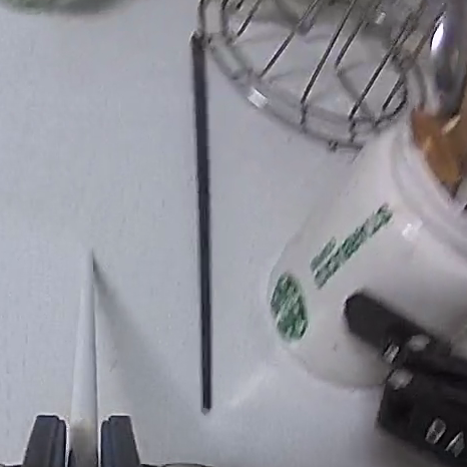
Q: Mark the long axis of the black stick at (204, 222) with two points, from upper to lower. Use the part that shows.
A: (197, 33) and (205, 412)
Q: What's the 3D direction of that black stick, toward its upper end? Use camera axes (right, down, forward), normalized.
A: x=-0.04, y=-0.82, z=0.57
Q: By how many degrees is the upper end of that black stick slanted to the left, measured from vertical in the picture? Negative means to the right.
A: 1
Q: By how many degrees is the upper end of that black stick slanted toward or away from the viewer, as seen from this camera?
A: 39° away
